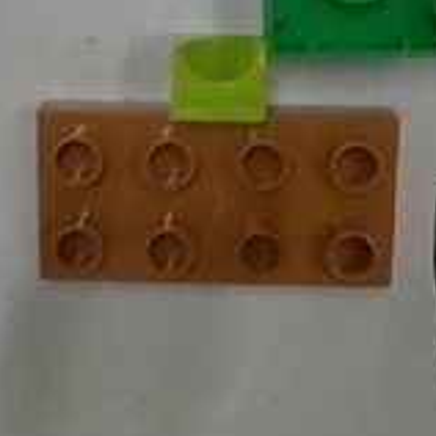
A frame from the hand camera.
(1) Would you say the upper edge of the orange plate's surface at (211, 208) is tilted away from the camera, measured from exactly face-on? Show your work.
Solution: Normal (right, down, forward): [-0.04, 0.30, -0.95]
Result: no
